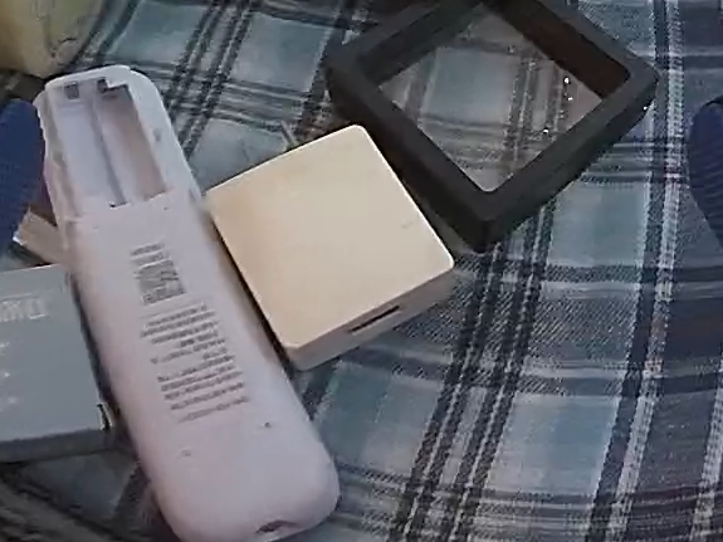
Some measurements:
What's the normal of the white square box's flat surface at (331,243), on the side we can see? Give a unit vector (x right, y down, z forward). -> (-0.06, -0.37, -0.93)
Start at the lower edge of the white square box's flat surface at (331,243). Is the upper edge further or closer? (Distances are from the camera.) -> Further
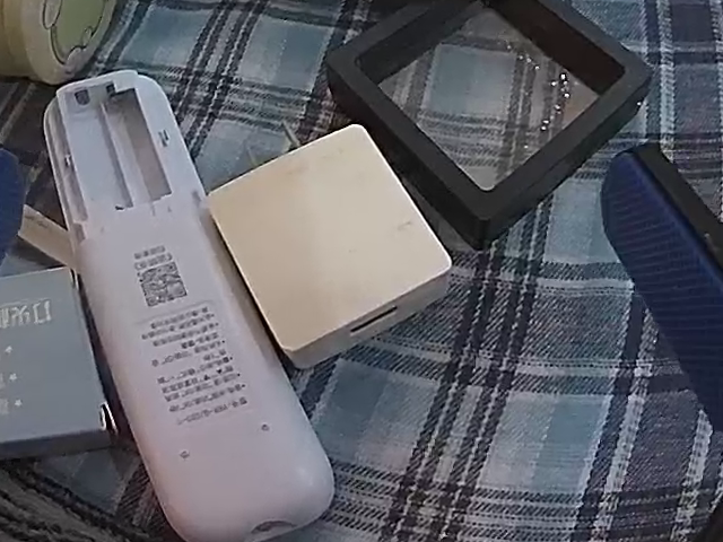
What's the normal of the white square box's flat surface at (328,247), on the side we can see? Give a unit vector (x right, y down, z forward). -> (-0.08, -0.34, -0.94)
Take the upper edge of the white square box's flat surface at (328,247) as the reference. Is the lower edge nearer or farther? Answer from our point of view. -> Nearer
